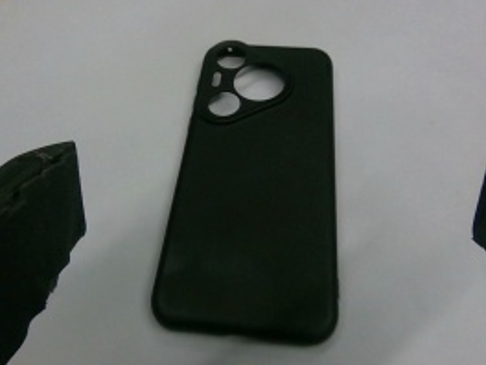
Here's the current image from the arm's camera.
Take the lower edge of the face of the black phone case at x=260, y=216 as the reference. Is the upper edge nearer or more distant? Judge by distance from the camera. More distant
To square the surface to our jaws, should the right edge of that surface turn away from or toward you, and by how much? Turn it 2° away from me
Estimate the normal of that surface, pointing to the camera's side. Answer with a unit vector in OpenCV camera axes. (-0.03, -0.47, -0.88)
